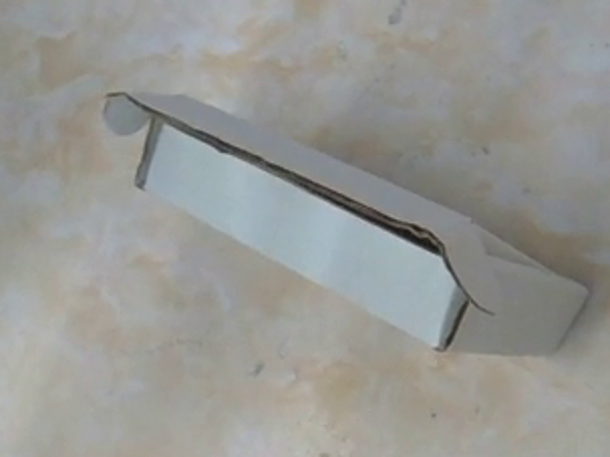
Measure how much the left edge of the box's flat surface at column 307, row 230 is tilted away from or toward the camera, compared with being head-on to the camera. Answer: Away by 40°.
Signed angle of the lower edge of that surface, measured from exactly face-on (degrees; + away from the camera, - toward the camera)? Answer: 5
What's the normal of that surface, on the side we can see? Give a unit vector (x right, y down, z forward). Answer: [-0.64, 0.06, -0.76]
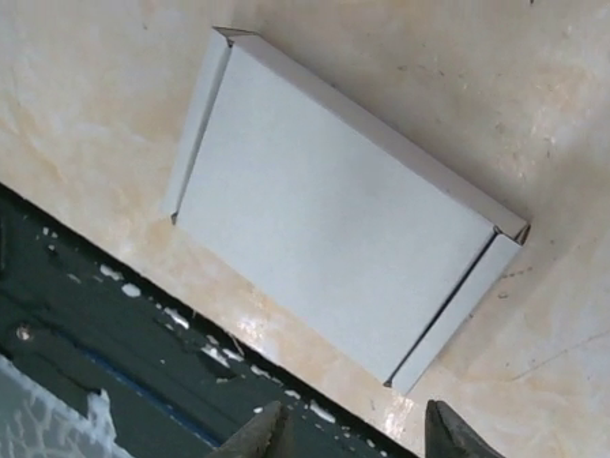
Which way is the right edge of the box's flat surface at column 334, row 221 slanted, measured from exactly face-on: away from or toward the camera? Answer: Toward.
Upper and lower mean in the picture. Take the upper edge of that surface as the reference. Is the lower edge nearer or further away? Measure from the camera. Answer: Further away.
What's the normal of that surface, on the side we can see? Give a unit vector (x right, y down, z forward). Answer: [-0.51, 0.25, -0.82]
